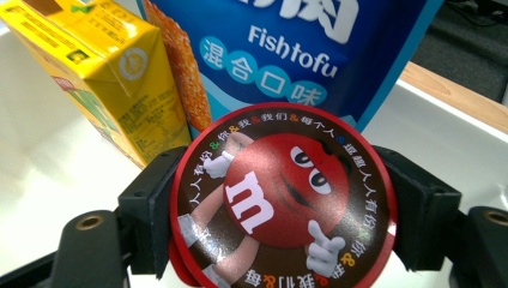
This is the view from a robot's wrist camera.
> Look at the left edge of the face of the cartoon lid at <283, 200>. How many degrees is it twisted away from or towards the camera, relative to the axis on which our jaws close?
2° away
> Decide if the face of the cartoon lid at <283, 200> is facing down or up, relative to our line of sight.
up
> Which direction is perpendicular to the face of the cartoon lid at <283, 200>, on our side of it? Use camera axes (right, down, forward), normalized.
(-0.03, -0.42, -0.91)
